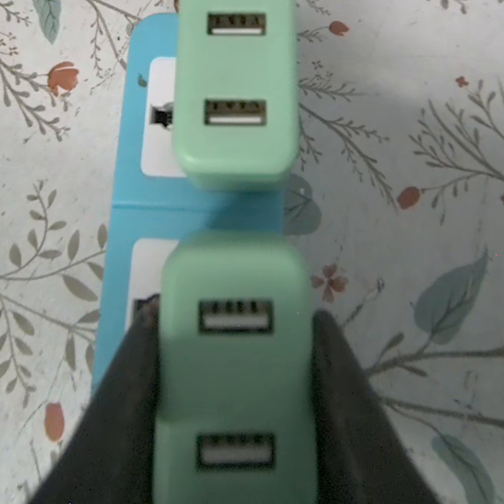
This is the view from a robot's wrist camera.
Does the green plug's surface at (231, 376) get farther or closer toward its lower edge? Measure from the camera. farther
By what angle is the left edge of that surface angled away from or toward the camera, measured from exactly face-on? 2° toward
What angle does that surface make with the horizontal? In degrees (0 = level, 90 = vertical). 6°
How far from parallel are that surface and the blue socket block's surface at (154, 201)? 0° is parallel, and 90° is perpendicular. 6°
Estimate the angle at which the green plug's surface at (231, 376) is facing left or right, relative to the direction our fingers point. 3° right
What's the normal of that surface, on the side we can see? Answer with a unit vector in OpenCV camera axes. (0.08, 0.11, -0.99)
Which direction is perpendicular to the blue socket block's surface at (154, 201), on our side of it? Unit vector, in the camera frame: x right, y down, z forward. (-0.02, 0.05, -1.00)
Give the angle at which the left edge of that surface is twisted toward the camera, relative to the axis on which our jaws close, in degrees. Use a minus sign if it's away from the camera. -3
